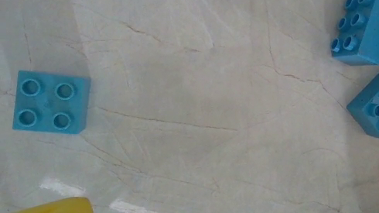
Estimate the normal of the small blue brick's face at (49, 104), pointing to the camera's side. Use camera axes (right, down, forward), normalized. x=0.17, y=0.04, z=-0.99
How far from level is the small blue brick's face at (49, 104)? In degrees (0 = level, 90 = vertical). 6 degrees
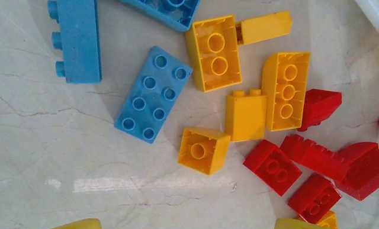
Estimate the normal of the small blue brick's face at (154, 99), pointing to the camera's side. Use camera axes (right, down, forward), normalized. x=0.29, y=0.17, z=-0.94
